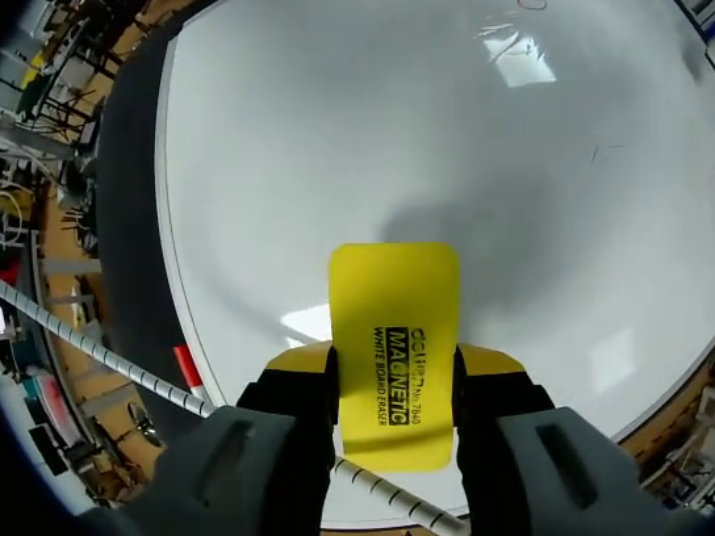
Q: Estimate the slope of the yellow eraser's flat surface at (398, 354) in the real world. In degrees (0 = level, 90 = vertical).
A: 4 degrees
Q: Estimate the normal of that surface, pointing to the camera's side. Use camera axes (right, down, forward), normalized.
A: (-0.14, 0.02, -0.99)
